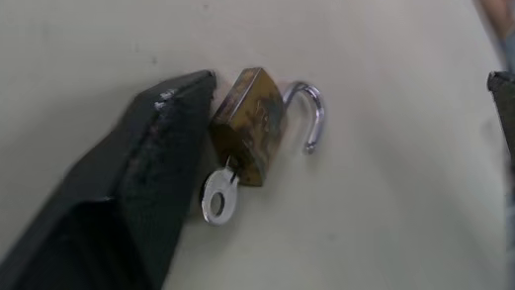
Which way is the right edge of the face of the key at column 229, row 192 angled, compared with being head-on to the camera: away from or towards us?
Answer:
away from us
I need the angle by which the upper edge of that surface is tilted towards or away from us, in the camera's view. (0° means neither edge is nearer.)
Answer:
1 degree away from us
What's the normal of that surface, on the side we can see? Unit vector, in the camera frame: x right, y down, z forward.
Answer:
(0.85, -0.07, -0.53)
